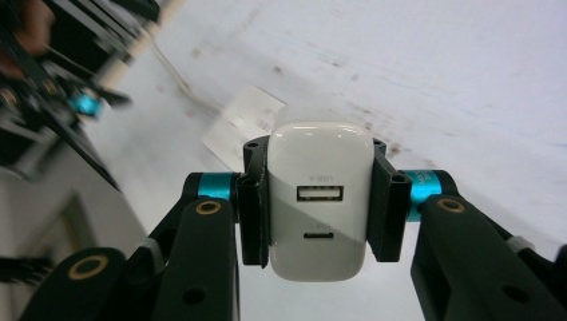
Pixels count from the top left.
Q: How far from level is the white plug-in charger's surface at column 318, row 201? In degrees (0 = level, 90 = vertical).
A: 44°.
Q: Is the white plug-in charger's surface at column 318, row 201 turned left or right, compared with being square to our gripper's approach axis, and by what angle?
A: 1° left.
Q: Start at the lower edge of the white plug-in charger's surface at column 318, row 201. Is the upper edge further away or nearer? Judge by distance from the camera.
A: Nearer.
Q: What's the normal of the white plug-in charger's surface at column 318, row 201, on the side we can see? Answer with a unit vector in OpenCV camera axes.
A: x=-0.01, y=0.25, z=-0.97
